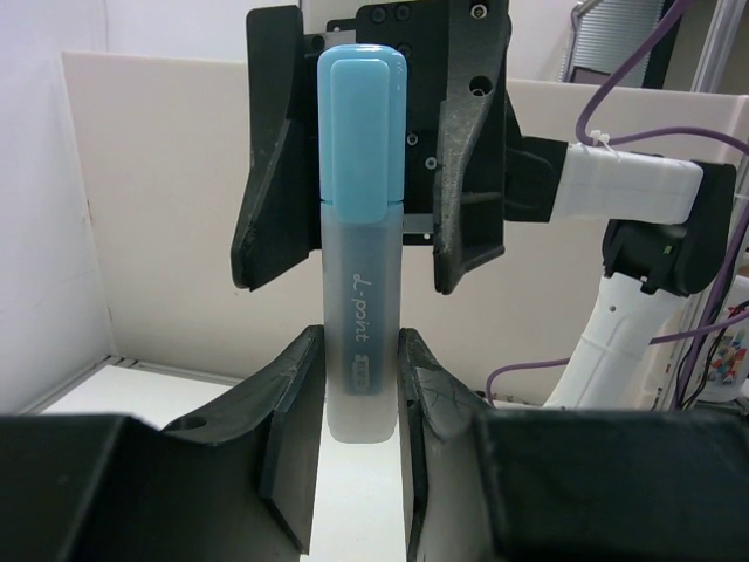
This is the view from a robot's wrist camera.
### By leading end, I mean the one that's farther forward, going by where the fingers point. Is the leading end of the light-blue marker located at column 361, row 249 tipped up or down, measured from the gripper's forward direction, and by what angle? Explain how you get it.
Ends: upper column 366, row 45; lower column 357, row 442
Axis, lower to upper (right, down, forward): (0.03, -0.94, -0.35)
Fingers: (0.00, -0.77, 0.64)
Result: 60° up

